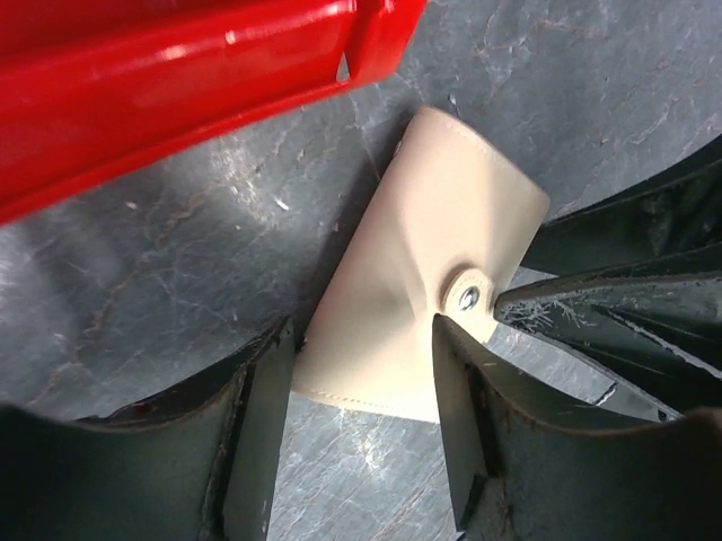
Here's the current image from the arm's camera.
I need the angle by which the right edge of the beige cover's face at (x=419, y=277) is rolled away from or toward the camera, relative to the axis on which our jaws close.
away by 25°
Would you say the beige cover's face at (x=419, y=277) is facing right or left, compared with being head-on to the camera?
right
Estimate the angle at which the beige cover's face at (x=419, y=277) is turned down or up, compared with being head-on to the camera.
down by 19°
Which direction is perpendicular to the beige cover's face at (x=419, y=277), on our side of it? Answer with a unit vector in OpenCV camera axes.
[0.42, 0.27, -0.87]
